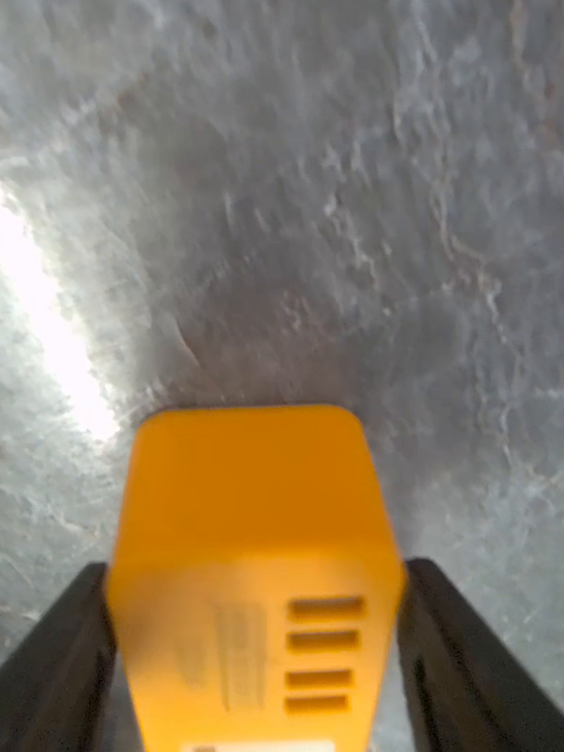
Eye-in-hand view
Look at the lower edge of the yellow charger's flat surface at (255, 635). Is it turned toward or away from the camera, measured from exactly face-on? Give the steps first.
Normal (right, down, forward): x=0.10, y=0.55, z=-0.83
Result: away

